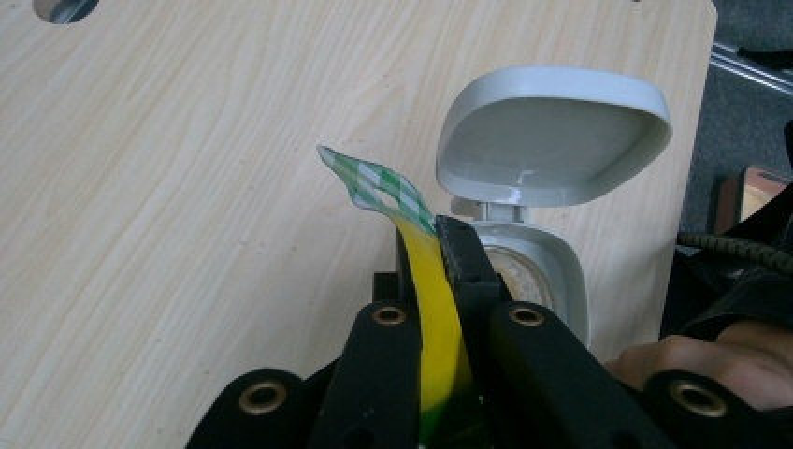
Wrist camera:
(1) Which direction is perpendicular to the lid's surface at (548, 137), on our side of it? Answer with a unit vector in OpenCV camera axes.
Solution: (-0.06, 0.94, -0.32)
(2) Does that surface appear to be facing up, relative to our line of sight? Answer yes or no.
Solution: No.
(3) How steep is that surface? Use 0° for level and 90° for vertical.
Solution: 88 degrees.
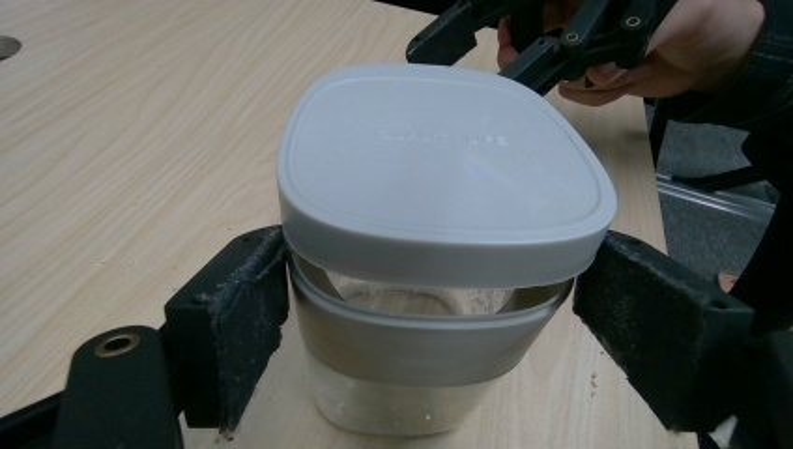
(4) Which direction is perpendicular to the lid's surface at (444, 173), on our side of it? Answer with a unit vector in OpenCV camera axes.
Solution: (0.09, -0.70, -0.71)
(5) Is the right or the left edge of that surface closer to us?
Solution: The left edge.
